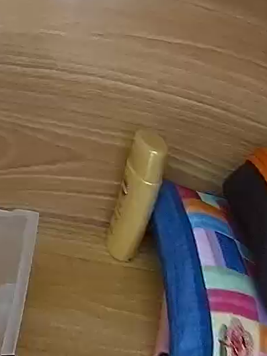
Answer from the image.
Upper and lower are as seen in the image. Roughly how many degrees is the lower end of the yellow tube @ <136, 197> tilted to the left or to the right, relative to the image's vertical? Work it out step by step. Ends: lower <117, 260>; upper <152, 133>
Result: 16° left
